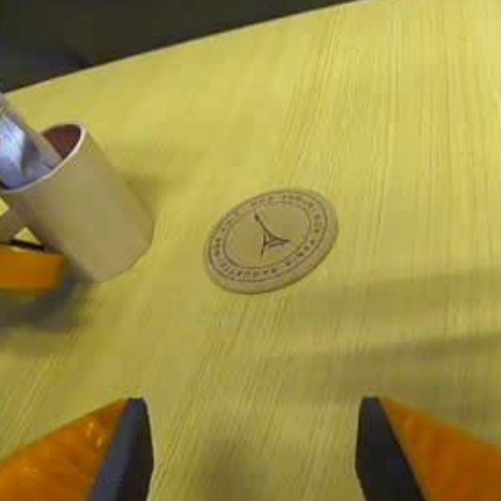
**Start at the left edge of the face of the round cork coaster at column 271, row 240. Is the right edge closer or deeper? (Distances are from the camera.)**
Closer.

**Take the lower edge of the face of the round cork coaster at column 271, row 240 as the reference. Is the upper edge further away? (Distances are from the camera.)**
Yep.

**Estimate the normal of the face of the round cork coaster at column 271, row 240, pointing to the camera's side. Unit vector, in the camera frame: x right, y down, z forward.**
x=-0.41, y=-0.62, z=-0.67

